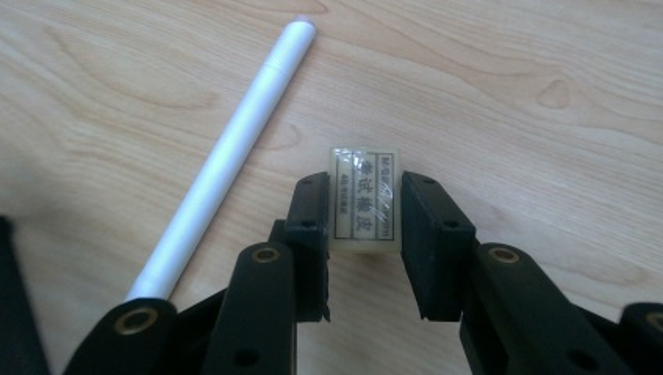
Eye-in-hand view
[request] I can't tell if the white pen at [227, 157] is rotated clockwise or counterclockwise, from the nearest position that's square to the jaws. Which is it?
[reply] CW
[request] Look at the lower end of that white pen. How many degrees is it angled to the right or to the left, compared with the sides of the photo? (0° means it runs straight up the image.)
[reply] 30° left
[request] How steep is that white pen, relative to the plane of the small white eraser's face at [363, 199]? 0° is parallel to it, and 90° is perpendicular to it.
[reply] 1°
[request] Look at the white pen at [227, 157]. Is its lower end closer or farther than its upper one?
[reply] Closer
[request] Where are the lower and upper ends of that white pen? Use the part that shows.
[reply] [142, 306] and [307, 18]
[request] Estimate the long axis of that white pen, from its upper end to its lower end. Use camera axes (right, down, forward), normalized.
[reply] [-0.42, 0.88, -0.22]
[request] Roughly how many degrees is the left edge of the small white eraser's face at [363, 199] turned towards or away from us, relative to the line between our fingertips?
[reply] 1° away
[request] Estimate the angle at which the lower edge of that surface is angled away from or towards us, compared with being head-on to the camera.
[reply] 11° towards
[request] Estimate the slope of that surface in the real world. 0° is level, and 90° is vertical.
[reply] 4°
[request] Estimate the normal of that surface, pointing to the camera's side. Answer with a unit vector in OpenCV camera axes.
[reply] [0.00, -0.22, -0.98]
